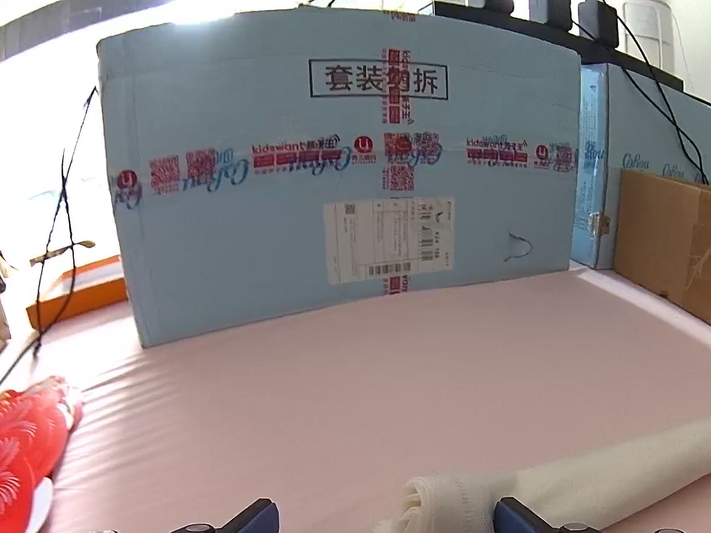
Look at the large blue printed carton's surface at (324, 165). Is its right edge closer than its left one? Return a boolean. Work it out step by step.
Normal (right, down, forward): [0.32, 0.22, -0.92]
Result: False
